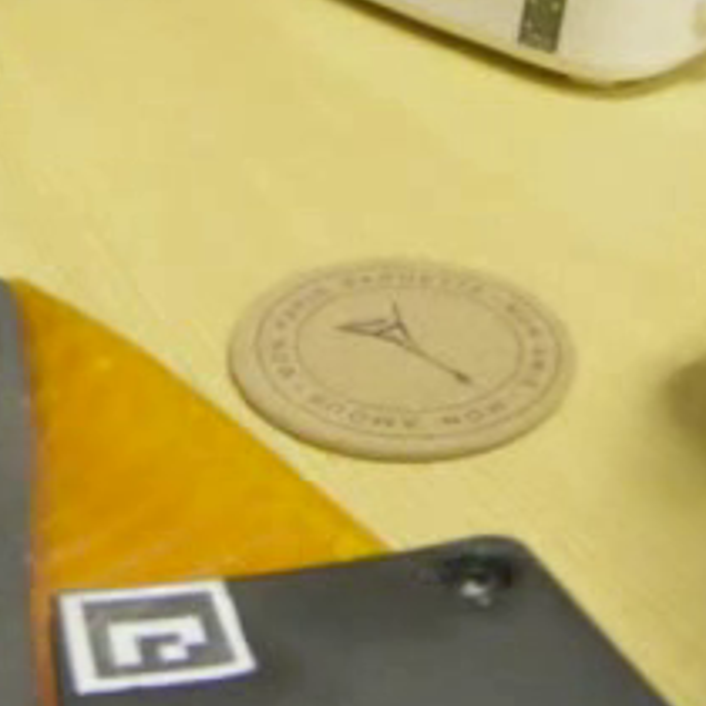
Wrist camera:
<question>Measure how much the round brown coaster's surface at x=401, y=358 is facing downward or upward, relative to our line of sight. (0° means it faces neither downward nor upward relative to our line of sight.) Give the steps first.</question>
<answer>Normal (right, down, forward): [0.14, -0.74, -0.66]
Result: 48° up</answer>
